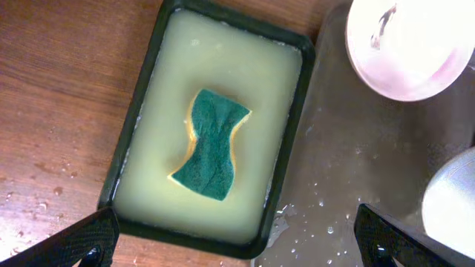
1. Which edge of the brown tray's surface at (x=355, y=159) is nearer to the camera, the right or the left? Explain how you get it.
Normal (right, down, forward): [0.16, -0.05, -0.99]
Result: The left edge.
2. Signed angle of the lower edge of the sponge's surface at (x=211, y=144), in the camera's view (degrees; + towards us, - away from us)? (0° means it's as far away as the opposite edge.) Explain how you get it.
Normal (right, down, forward): [0.08, 0.07, -0.99]
Result: -6
